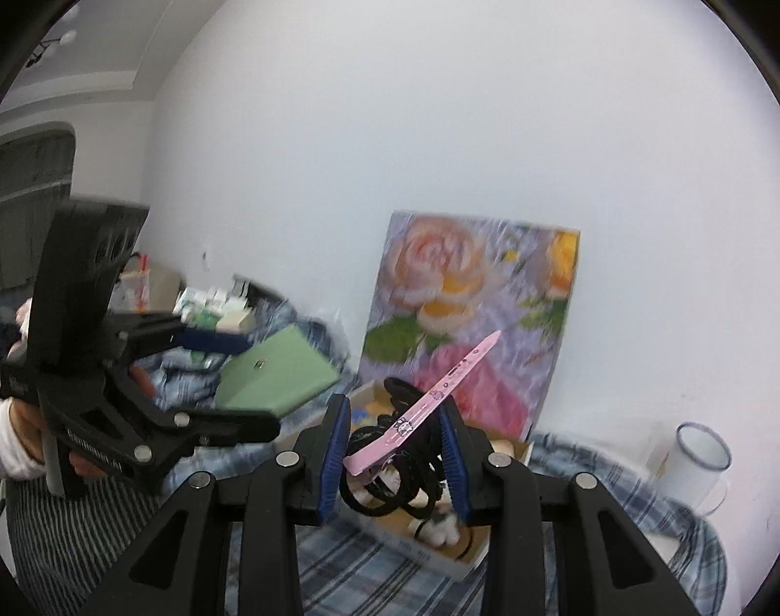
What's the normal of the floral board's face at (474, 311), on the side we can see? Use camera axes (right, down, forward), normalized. [-0.57, -0.07, -0.82]
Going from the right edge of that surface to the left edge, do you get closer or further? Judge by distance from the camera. further
